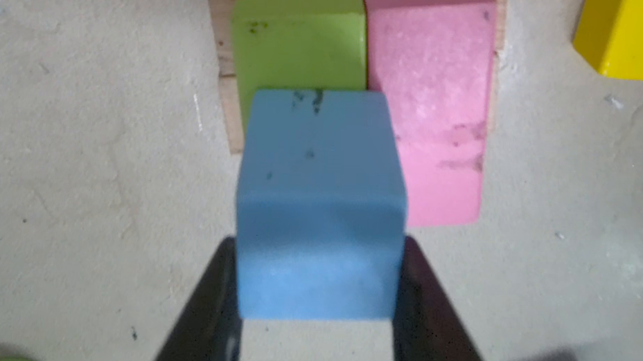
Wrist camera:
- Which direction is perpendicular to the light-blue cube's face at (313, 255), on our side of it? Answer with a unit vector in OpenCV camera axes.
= (-0.01, 0.62, -0.78)
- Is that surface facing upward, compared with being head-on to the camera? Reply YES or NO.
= NO
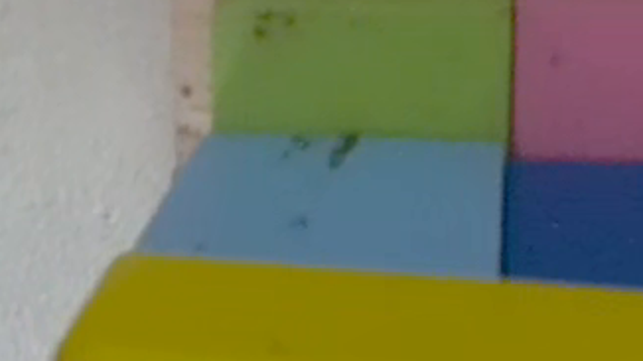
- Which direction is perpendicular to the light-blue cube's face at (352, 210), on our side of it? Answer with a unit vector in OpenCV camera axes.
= (0.00, -0.92, -0.38)
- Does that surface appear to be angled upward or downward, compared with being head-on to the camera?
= upward
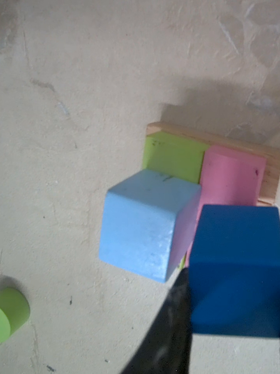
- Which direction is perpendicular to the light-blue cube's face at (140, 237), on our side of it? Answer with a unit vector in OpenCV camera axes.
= (-0.51, 0.31, -0.80)
